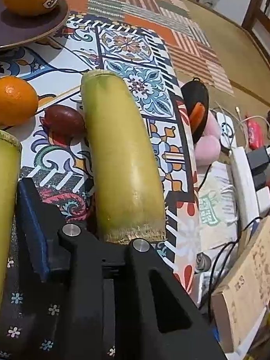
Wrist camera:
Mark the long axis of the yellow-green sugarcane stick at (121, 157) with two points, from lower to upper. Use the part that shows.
(135, 247) and (95, 69)
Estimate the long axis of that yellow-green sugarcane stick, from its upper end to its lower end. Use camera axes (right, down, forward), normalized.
(0.23, 0.91, -0.34)
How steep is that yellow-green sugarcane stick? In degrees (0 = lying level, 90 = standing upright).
1°
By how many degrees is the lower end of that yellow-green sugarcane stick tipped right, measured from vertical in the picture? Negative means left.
13
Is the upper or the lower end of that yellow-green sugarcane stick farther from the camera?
the upper end
